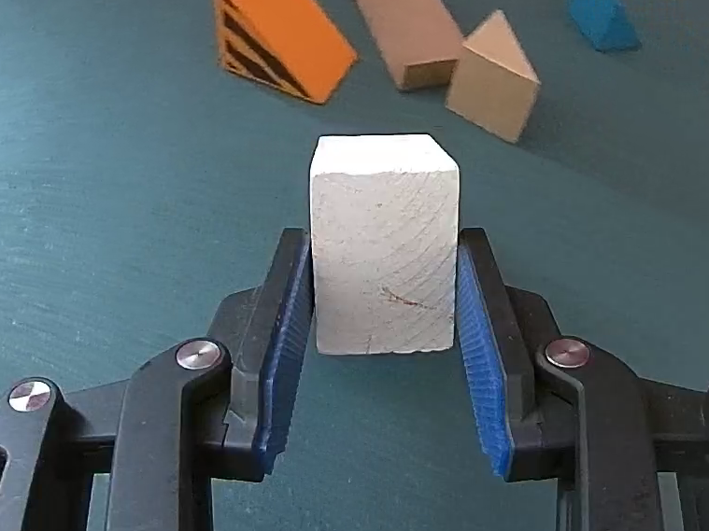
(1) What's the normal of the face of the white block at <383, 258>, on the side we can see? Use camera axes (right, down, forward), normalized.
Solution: (0.01, 0.38, -0.93)
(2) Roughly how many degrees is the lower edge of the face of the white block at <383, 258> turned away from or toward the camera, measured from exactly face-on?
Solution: Away by 22°.
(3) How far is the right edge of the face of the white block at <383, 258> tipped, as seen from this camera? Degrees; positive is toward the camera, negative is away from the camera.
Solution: -4
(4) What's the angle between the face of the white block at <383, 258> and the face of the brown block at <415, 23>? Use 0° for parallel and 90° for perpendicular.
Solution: 49°.
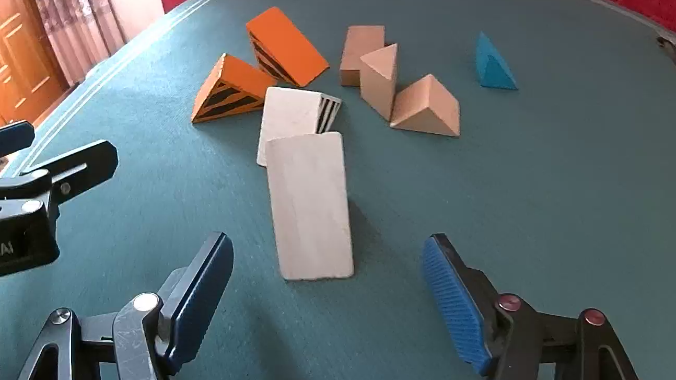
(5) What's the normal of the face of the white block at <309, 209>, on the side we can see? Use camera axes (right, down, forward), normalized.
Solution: (-0.06, 0.18, -0.98)
